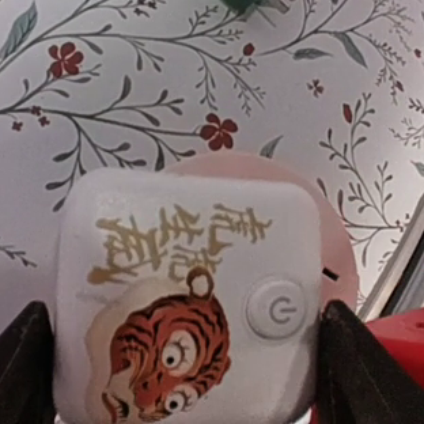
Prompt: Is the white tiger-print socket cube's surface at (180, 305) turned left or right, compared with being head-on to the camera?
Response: Right

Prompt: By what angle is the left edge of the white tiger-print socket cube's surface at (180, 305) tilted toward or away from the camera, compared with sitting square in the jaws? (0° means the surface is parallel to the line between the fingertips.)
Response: Toward the camera by 16 degrees

